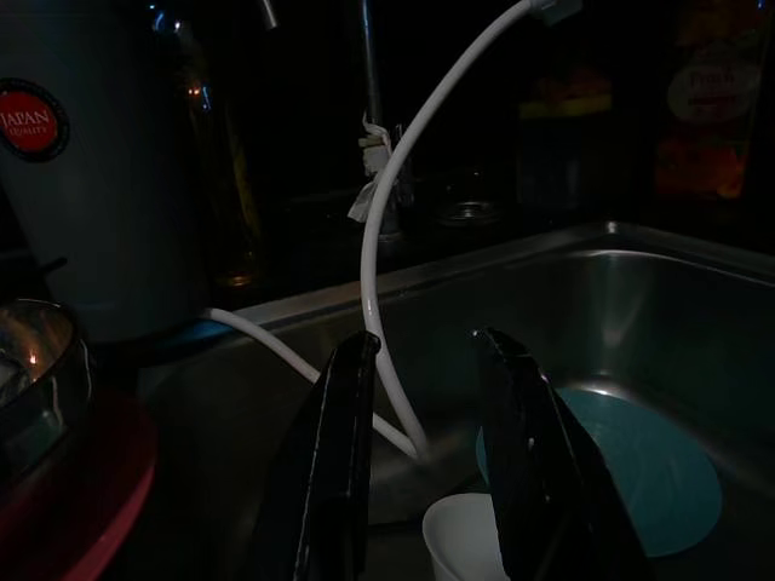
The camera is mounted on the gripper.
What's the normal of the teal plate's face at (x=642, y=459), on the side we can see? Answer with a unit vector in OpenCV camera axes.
[-0.26, -0.85, -0.46]
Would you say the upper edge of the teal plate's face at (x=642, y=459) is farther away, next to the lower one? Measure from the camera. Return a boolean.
True
